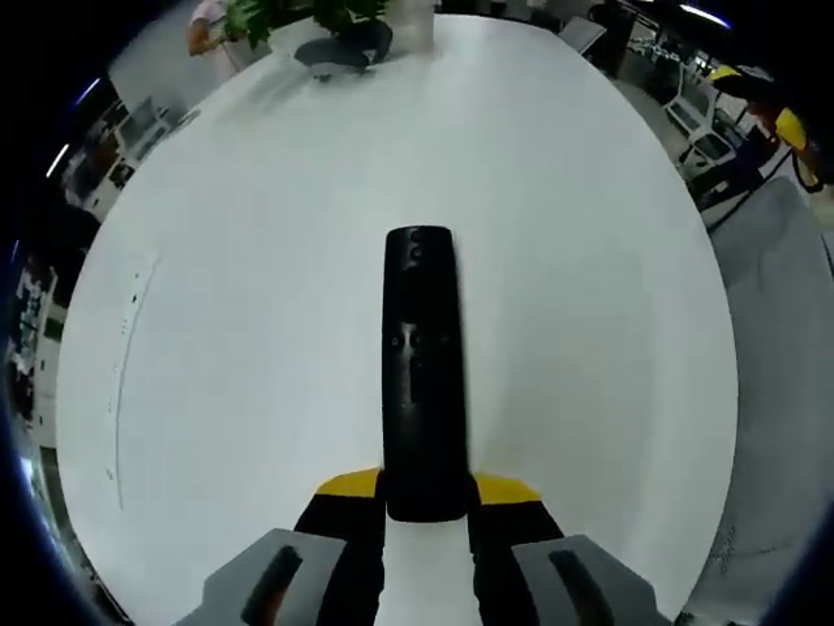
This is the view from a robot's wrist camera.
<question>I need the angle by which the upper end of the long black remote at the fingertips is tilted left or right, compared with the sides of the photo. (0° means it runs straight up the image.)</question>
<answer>2° left</answer>
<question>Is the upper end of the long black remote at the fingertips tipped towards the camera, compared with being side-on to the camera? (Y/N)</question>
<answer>N</answer>
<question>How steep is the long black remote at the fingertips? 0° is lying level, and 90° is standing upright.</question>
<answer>2°</answer>
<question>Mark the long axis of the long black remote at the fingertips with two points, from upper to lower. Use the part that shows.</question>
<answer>(418, 226) and (429, 521)</answer>
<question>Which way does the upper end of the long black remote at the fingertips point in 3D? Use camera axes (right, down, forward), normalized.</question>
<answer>[-0.02, -0.93, 0.38]</answer>
